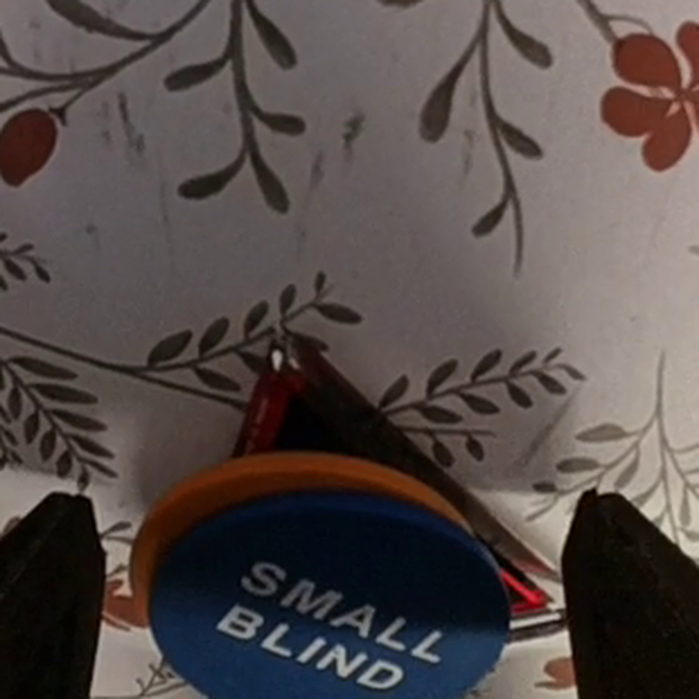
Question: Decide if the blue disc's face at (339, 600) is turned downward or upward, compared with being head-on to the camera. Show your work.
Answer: Normal (right, down, forward): [0.01, 0.48, -0.88]
Result: down

